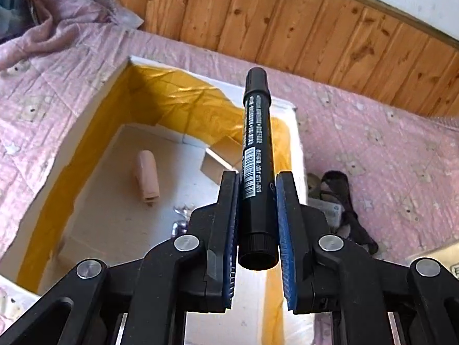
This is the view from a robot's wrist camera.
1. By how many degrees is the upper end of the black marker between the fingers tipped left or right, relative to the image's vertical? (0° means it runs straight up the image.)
0 degrees
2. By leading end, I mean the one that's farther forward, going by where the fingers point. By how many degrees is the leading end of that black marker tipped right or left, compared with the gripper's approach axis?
1 degree right
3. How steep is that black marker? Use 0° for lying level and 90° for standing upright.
4 degrees
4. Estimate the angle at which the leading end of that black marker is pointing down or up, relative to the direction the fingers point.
16 degrees up
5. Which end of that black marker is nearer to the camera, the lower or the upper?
the lower end
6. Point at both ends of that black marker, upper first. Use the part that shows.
256,67 and 258,271
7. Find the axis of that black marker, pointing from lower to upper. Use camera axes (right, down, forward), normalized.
x=0.06, y=-0.70, z=0.71
